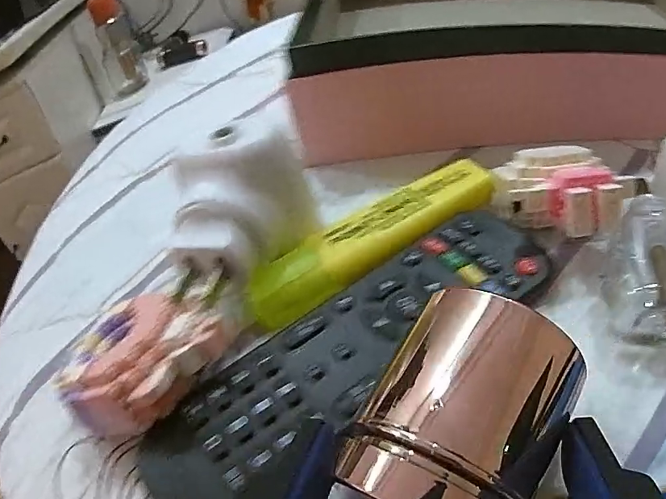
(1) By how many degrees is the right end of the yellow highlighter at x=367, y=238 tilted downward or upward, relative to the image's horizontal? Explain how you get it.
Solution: Ends: right x=485, y=165; left x=252, y=315
Result: up by 33 degrees
